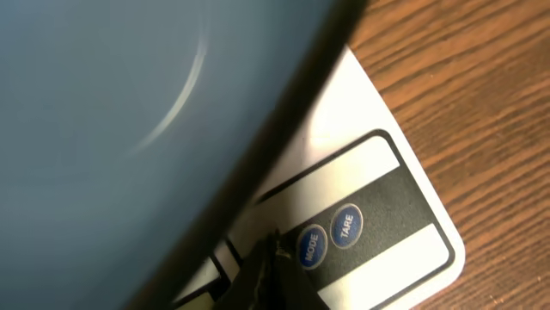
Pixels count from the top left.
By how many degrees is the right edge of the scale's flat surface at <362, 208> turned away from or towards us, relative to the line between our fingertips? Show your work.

Normal (right, down, forward): (0.01, -0.02, -1.00)
Line between the fingertips: (1.00, 0.01, 0.00)
Result: Away by 1 degree

